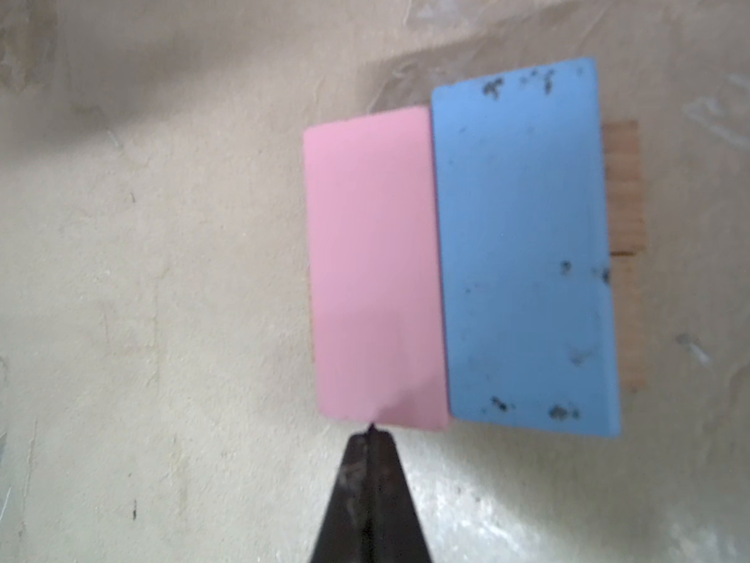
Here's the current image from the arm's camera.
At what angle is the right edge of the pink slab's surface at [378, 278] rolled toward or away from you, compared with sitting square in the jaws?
toward by 24 degrees
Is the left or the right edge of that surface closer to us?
right
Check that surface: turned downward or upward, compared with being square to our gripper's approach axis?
up
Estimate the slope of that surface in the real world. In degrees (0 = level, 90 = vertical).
0 degrees
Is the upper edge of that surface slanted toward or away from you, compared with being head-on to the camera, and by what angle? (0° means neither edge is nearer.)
toward by 8 degrees
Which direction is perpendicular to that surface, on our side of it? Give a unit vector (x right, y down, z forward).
x=-0.39, y=0.13, z=-0.91
